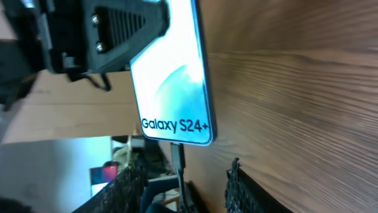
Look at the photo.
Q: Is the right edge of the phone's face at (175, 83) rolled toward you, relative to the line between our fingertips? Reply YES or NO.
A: YES
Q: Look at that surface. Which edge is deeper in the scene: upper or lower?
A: The lower edge
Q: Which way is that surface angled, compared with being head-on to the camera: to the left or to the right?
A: To the left
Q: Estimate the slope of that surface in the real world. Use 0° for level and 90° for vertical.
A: 31°
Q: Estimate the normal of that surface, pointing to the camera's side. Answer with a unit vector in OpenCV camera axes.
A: x=-0.61, y=0.23, z=-0.76
